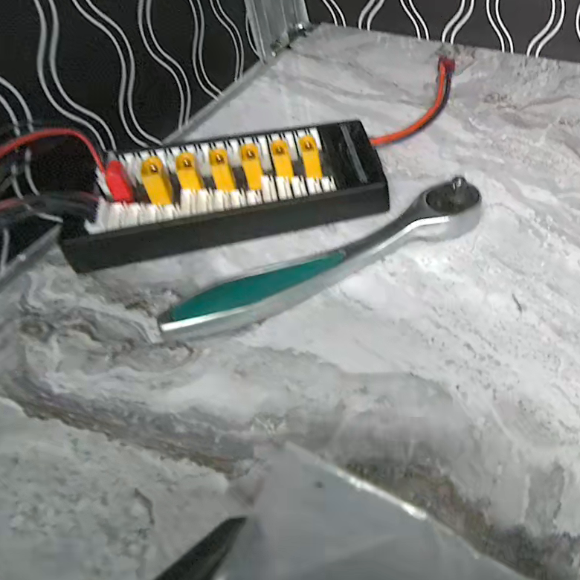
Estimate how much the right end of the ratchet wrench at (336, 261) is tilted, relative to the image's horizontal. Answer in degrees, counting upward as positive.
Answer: 25
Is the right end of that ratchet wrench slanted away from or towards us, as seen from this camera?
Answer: away
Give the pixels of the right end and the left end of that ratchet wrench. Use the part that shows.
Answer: (480, 195) and (163, 341)
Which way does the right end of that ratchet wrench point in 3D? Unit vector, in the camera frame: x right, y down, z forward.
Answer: [0.90, -0.42, 0.13]
